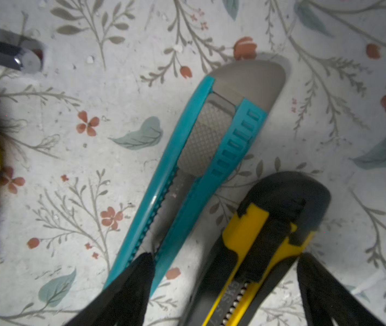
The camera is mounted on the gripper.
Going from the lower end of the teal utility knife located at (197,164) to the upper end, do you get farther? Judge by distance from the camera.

No.

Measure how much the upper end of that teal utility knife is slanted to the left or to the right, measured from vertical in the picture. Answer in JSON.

{"direction": "right", "degrees": 32}

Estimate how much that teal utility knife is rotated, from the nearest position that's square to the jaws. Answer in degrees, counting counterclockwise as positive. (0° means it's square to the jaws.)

-35

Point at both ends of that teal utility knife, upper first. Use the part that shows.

(266,54) and (116,292)

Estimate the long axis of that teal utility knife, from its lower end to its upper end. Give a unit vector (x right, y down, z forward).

(0.51, -0.79, -0.33)

